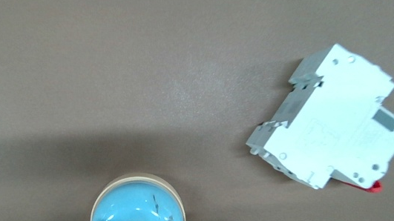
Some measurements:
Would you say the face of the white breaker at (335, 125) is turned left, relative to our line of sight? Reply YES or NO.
NO

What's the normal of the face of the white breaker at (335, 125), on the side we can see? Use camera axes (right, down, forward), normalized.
x=0.13, y=-0.04, z=-0.99

